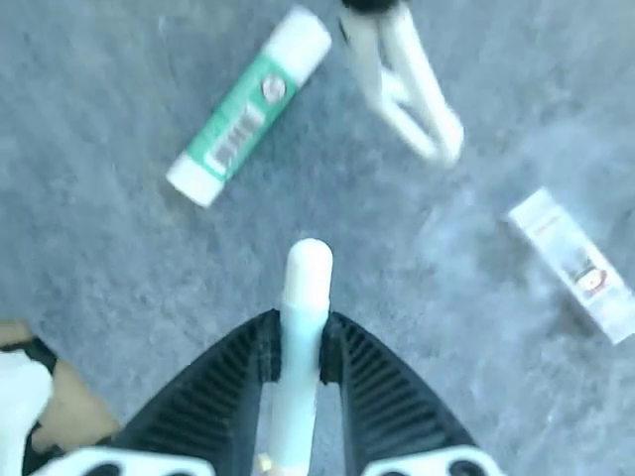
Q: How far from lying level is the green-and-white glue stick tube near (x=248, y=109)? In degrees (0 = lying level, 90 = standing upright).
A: 1°
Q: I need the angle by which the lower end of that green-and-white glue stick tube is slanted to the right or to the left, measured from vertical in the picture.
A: 36° to the left
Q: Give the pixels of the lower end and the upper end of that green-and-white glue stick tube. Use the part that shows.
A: (x=185, y=196) and (x=315, y=16)
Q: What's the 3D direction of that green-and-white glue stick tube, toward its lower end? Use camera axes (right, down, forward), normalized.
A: [-0.59, 0.81, 0.03]
